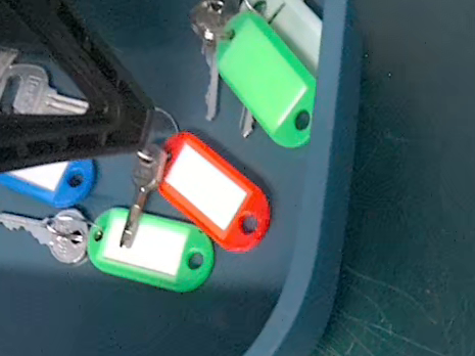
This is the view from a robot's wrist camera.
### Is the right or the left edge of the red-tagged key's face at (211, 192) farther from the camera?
Left

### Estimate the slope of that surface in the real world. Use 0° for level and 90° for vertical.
5°

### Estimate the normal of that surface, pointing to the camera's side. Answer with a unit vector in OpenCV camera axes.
[-0.41, -0.28, -0.87]

